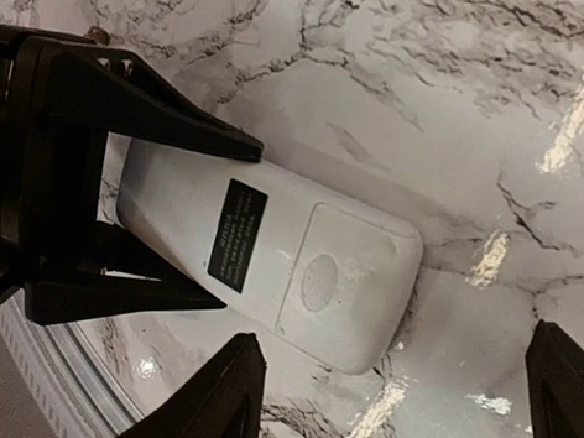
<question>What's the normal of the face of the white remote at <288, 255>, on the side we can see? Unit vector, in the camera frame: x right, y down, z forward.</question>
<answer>x=-0.52, y=0.06, z=-0.85</answer>
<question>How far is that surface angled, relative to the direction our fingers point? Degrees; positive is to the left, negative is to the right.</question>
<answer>22</answer>
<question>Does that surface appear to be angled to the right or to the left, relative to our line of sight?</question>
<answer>to the left</answer>
